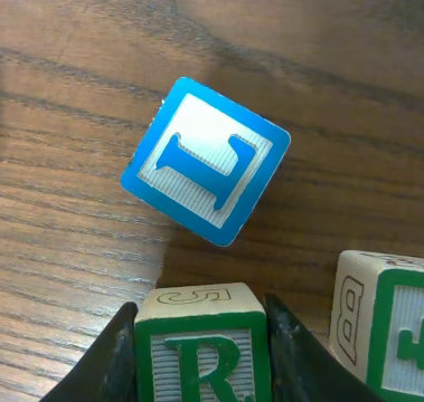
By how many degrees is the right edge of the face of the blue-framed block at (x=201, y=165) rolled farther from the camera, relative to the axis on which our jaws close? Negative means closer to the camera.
-5

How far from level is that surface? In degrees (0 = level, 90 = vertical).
1°

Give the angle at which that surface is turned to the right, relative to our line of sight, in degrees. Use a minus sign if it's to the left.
-4

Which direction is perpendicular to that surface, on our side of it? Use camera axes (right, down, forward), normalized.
(-0.05, -0.03, -1.00)

